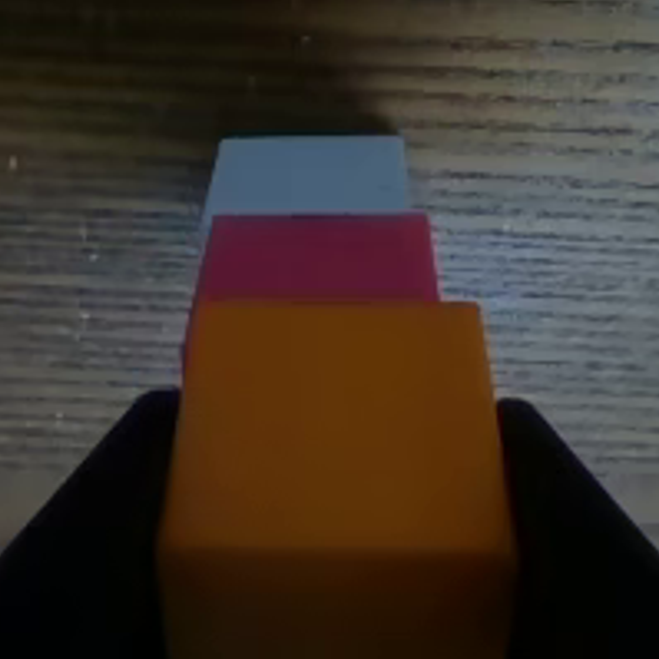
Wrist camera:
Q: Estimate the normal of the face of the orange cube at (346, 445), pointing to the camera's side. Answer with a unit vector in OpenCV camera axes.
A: (0.00, -0.61, -0.79)
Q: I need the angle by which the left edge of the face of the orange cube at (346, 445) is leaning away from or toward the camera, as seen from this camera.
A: toward the camera by 1 degree
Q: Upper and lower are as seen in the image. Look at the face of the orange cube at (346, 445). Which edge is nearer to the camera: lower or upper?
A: the lower edge
